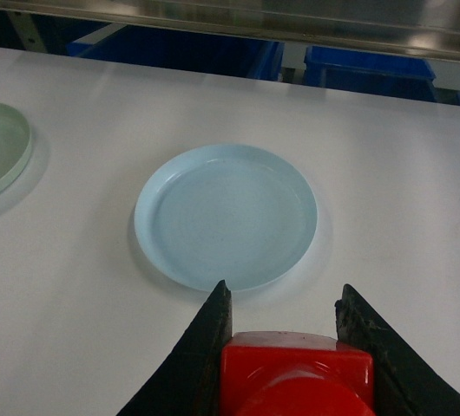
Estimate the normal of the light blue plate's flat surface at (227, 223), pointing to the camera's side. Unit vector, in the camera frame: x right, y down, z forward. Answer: [-0.02, -0.59, -0.81]
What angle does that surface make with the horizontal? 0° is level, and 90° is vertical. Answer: 1 deg
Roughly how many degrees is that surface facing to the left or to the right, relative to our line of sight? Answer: 2 deg left
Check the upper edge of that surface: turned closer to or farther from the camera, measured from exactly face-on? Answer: farther
